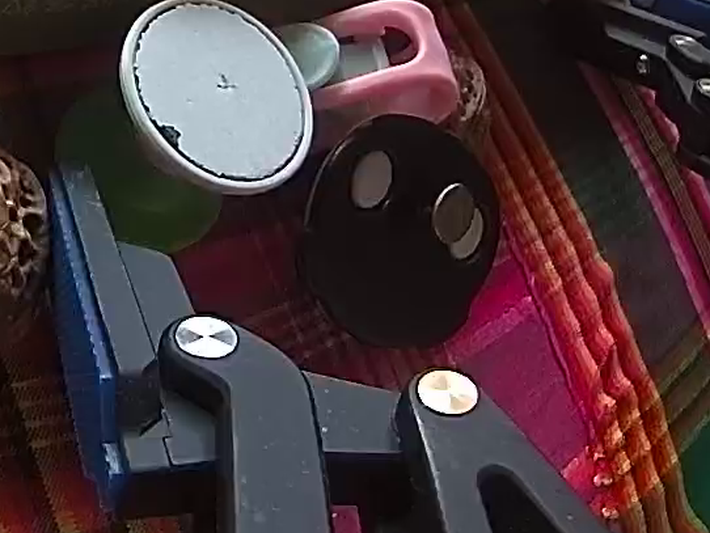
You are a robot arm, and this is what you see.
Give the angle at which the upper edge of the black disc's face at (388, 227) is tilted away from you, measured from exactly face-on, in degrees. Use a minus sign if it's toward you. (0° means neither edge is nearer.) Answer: -4
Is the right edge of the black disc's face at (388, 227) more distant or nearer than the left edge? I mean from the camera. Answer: more distant
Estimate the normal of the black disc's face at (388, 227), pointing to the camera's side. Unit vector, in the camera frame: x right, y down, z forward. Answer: x=0.53, y=0.10, z=-0.84
